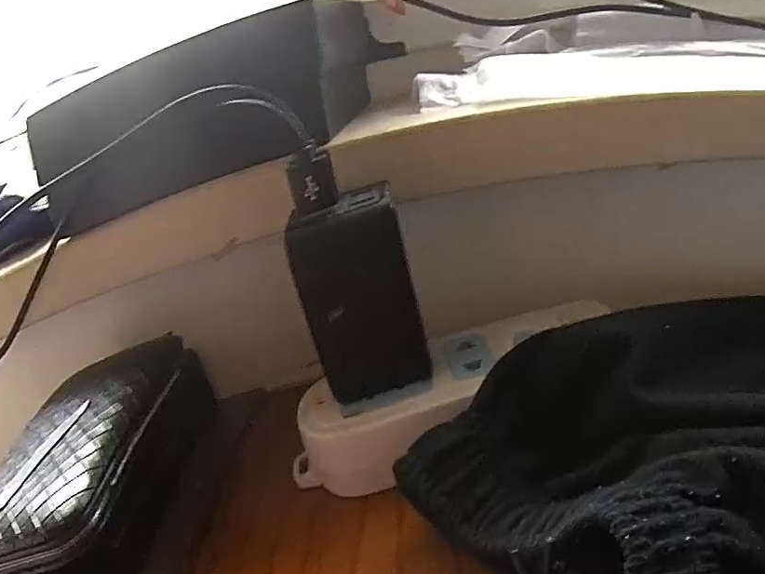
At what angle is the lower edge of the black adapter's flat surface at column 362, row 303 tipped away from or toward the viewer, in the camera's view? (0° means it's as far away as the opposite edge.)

Away by 21°.

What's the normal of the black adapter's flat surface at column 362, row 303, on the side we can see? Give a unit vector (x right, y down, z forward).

x=0.07, y=0.33, z=-0.94

